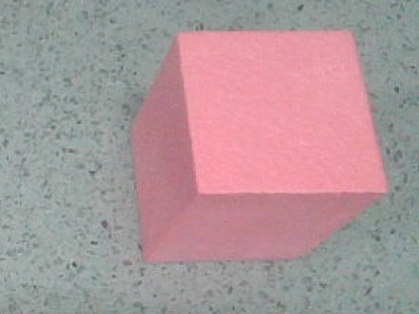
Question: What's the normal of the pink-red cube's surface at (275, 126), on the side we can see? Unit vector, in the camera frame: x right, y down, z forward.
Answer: [0.32, -0.47, -0.82]

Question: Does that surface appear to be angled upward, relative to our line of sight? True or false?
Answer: true

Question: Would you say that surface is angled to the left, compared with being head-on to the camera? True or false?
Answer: false

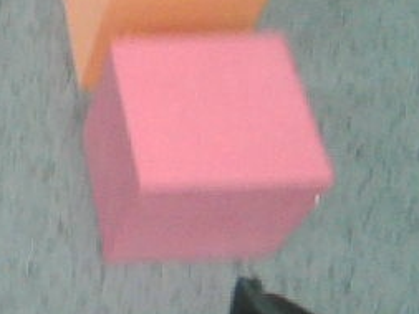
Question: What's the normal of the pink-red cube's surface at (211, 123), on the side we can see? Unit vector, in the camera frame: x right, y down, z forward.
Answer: [0.27, -0.52, -0.81]

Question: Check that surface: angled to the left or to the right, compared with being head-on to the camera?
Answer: right

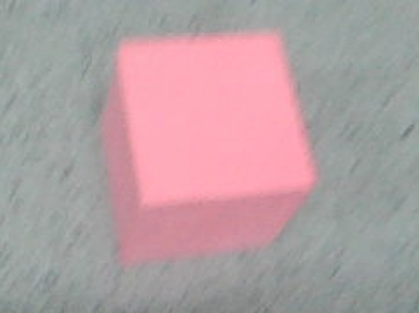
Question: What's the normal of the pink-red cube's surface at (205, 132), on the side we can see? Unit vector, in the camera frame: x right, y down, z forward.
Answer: [0.20, -0.42, -0.89]

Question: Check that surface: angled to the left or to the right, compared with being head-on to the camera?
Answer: right

